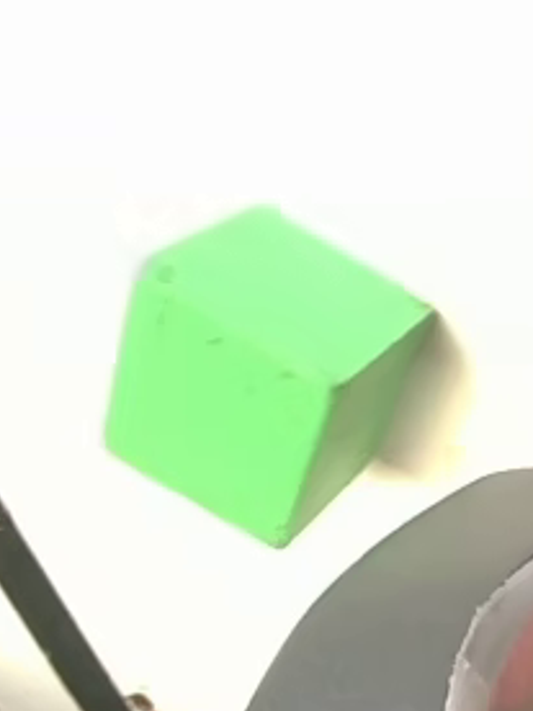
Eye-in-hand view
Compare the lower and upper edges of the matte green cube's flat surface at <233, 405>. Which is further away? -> lower
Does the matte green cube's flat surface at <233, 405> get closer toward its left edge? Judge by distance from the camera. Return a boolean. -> false
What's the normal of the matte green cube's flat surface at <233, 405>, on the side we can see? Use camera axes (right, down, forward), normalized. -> x=-0.52, y=0.35, z=-0.78
